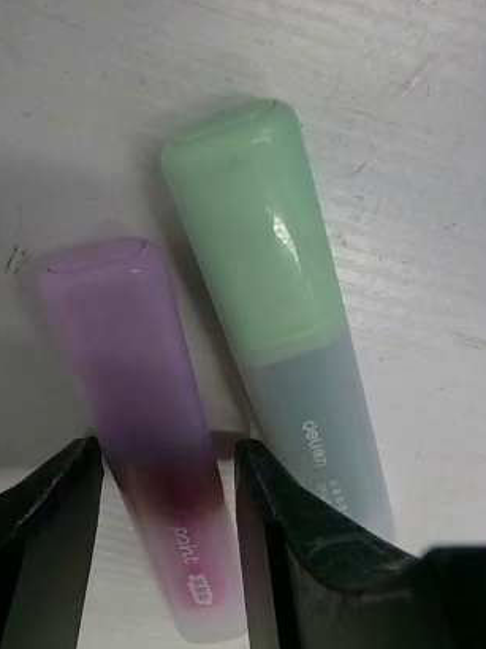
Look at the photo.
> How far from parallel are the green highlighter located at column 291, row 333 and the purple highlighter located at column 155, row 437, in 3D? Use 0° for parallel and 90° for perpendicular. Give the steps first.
Ends: upper column 220, row 111; lower column 360, row 551
Axis, lower to upper (right, down, forward): x=-0.30, y=-0.80, z=-0.52
Other ends: upper column 93, row 240; lower column 220, row 642
Other axis, lower to upper: x=-0.17, y=-0.86, z=-0.48
Result: 9°
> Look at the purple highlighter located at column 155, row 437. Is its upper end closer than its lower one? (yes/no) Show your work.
Ends: upper column 93, row 240; lower column 220, row 642
Axis, lower to upper (right, down, forward): x=-0.17, y=-0.86, z=-0.48
Result: Yes
